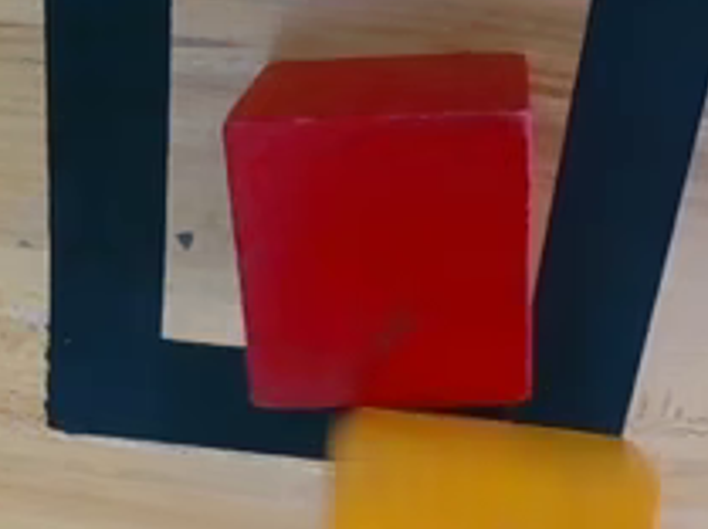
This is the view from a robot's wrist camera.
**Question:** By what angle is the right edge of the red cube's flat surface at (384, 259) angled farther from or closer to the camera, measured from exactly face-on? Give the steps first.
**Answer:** Normal (right, down, forward): (-0.09, 0.34, -0.94)
Result: 5 degrees closer to the camera

